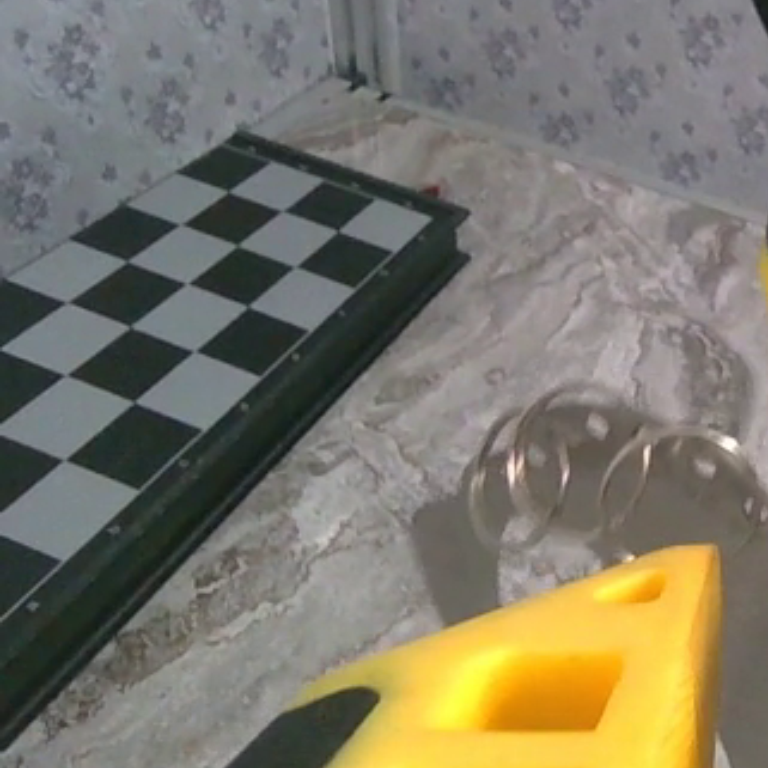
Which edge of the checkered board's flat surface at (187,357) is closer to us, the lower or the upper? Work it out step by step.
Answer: Normal (right, down, forward): (-0.07, -0.68, -0.73)
Result: the lower edge
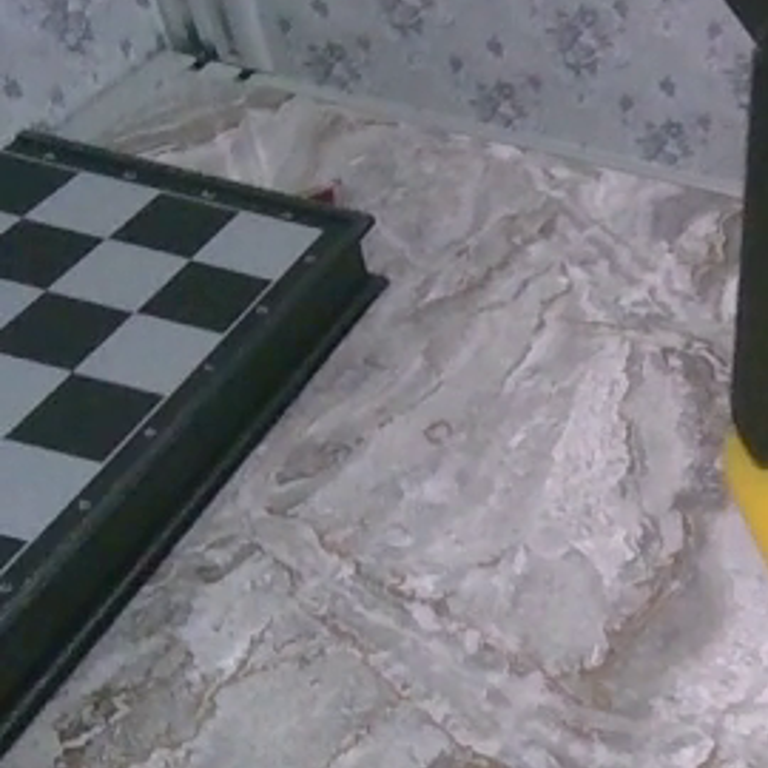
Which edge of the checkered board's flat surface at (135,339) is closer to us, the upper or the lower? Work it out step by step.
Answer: Normal (right, down, forward): (-0.14, -0.71, -0.69)
Result: the lower edge
